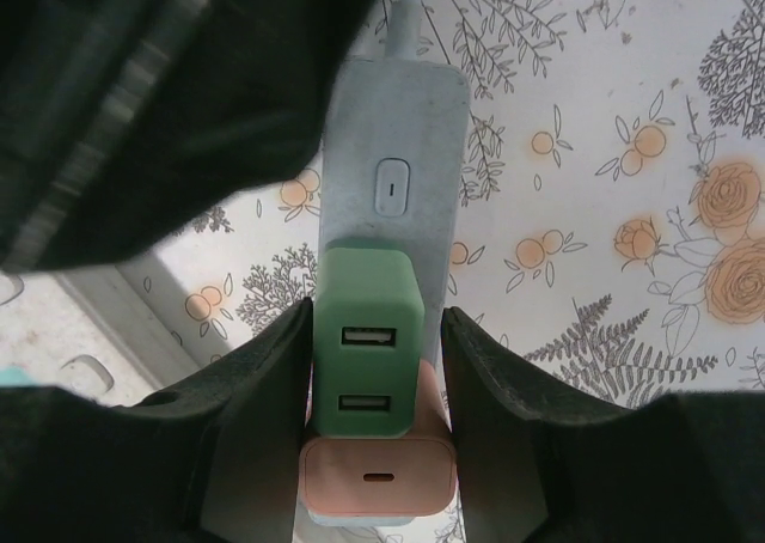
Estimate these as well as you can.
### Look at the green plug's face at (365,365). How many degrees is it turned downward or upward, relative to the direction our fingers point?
36° up

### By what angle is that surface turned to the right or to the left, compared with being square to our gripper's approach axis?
7° right

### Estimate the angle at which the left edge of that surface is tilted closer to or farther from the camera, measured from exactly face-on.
3° closer

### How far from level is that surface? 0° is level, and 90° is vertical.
4°

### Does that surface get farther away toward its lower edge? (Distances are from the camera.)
Yes

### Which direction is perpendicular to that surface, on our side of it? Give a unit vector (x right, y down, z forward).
x=0.09, y=0.28, z=-0.96

